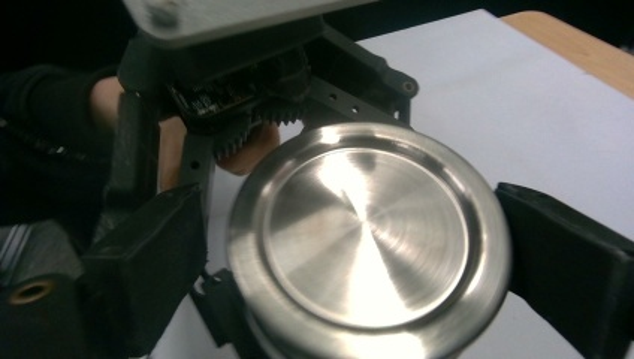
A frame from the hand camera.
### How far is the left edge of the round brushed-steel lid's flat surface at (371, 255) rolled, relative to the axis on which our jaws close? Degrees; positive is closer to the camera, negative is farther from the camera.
0

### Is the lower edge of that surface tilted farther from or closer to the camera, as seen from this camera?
closer

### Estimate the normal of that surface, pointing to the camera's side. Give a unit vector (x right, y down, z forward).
[0.01, -0.48, -0.88]

